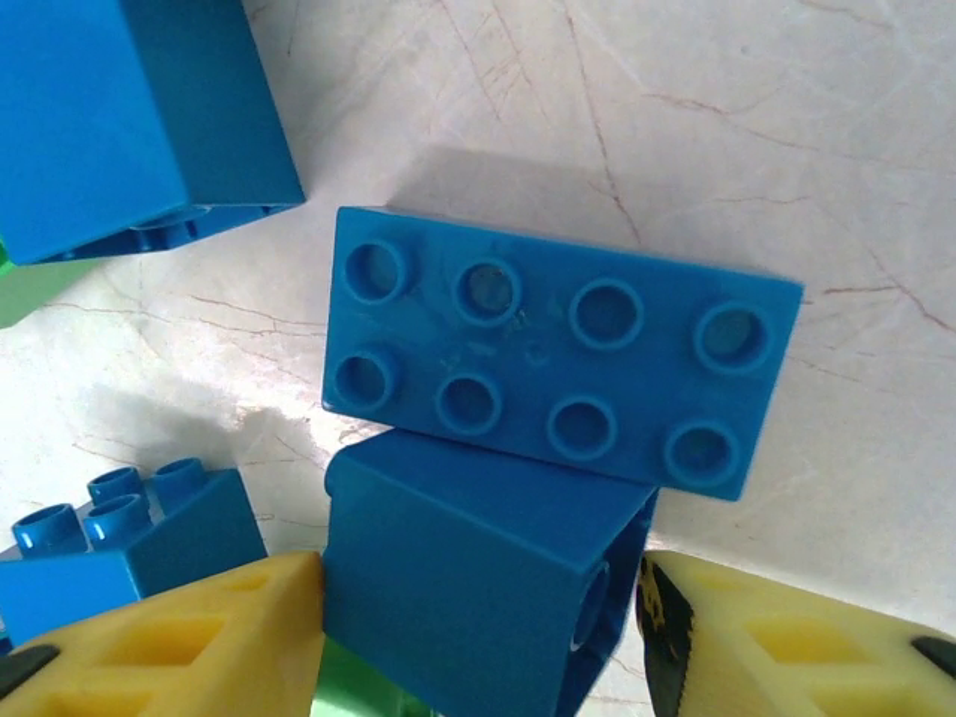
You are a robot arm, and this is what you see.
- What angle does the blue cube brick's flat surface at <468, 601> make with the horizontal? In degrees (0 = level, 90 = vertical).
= 17°
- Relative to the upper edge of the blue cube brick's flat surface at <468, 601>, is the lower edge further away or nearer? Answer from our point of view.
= Further away
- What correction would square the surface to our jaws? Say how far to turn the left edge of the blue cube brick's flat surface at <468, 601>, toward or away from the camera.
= Turn it 28° toward the camera
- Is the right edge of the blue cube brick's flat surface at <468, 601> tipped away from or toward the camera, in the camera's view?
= Toward
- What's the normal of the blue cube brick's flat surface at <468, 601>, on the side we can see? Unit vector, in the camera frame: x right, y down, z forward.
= x=-0.47, y=0.17, z=-0.87
